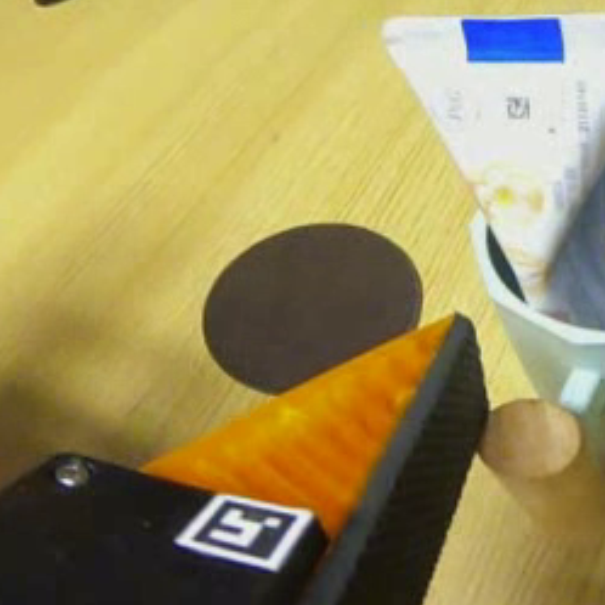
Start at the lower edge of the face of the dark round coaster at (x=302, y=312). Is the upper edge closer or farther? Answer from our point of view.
farther
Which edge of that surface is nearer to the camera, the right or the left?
the right edge
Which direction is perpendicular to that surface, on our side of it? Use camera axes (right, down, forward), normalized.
(-0.38, -0.52, -0.76)
